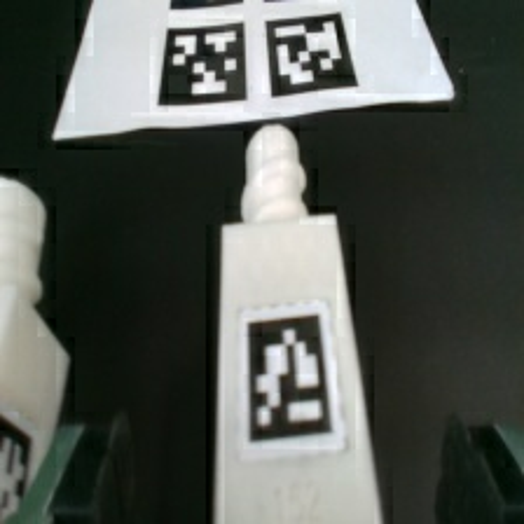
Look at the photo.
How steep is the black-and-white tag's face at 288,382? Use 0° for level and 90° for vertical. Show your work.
Normal (right, down, forward): (-0.04, -0.69, -0.72)
Up: (-0.03, -0.69, -0.73)
Result: 1°
